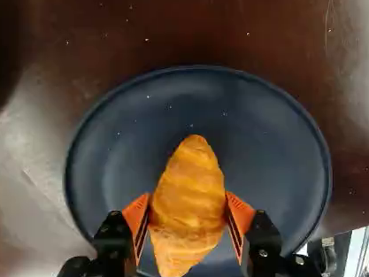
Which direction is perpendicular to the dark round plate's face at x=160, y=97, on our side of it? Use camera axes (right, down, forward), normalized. x=-0.02, y=0.35, z=-0.94
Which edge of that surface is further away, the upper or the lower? lower
